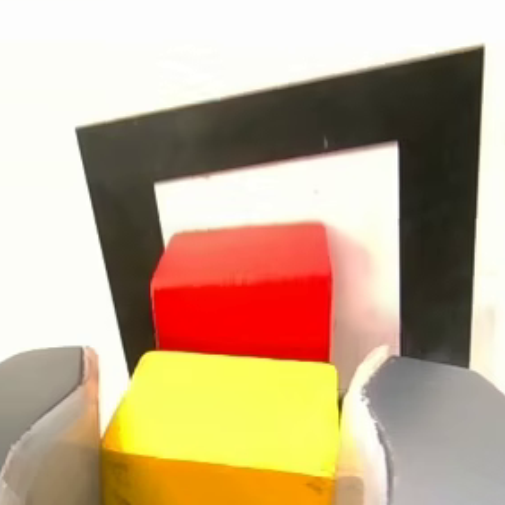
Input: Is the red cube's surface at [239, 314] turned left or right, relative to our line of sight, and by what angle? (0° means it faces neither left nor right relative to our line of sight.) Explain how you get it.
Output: Normal (right, down, forward): x=-0.05, y=0.31, z=-0.95
Result: 4 deg left
